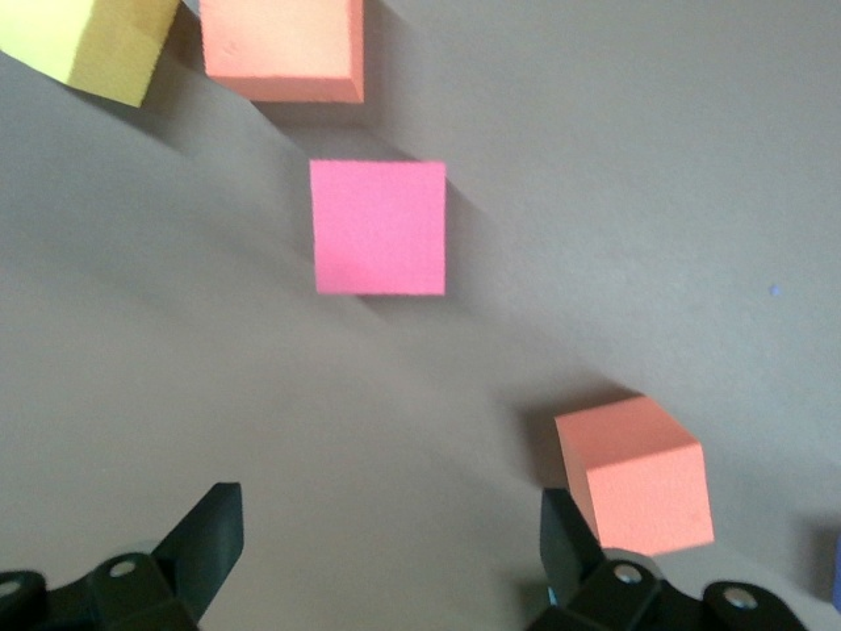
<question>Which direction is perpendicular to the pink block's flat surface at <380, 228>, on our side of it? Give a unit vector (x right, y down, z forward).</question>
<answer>(0.01, 0.23, -0.97)</answer>
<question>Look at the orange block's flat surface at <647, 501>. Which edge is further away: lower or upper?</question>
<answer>lower</answer>
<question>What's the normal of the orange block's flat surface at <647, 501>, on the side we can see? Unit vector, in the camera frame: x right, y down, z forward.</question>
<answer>(0.02, 0.22, -0.97)</answer>
